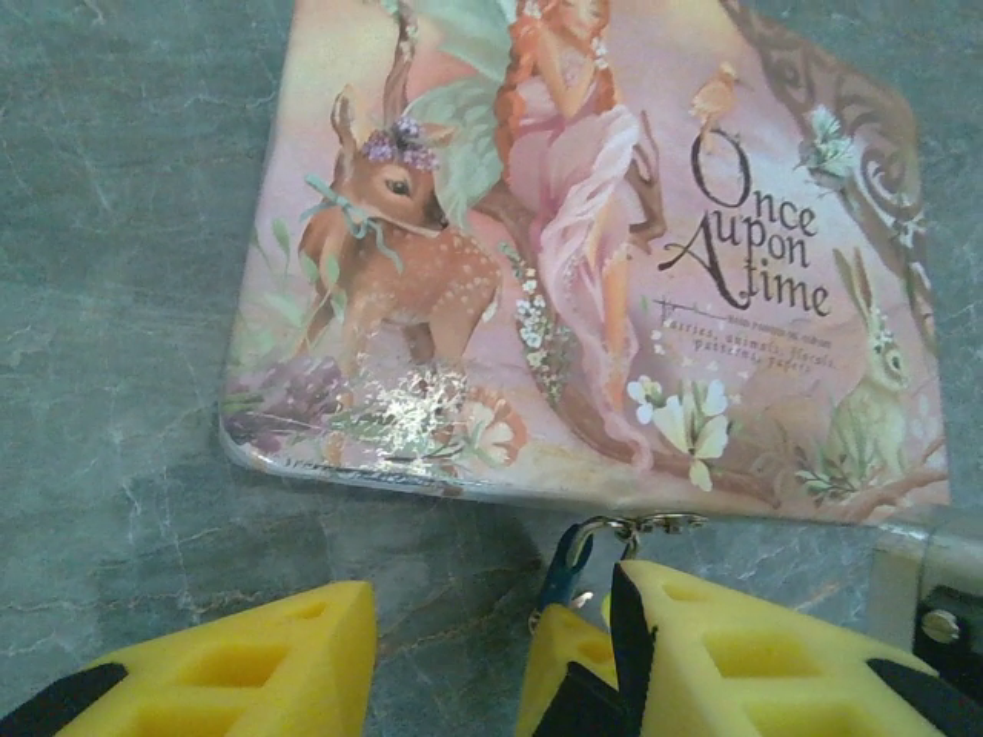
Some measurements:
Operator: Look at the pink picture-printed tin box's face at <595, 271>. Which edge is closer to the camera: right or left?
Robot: the left edge
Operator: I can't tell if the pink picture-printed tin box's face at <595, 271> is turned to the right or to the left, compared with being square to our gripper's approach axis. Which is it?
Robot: to the right
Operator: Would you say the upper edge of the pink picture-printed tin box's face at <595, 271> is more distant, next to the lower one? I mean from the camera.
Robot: yes
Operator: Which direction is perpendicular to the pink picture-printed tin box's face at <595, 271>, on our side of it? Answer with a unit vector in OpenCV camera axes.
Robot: [0.44, -0.18, -0.88]
